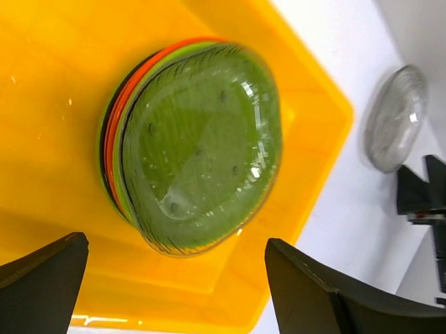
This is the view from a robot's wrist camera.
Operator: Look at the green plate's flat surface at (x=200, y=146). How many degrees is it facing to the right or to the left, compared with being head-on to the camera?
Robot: 35 deg to the right
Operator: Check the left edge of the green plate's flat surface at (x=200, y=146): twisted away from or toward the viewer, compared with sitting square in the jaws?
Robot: toward the viewer
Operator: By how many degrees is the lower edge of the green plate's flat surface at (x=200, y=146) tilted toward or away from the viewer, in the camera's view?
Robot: 11 deg away from the viewer
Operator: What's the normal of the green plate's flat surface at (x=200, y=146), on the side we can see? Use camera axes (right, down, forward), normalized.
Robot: x=0.62, y=0.21, z=-0.76
